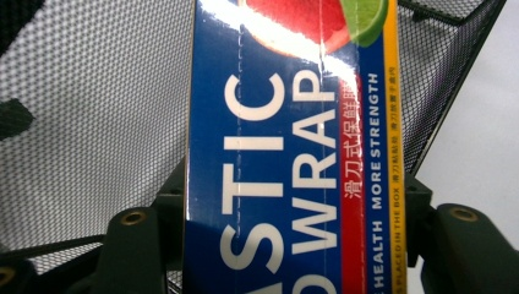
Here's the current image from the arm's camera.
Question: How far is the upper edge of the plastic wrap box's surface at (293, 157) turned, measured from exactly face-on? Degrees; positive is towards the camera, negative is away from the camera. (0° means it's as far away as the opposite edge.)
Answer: -3

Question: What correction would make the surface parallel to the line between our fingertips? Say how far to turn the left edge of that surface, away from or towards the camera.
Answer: turn it 2 deg towards the camera

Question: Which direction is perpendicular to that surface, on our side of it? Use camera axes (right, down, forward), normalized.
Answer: [-0.03, -0.09, -1.00]

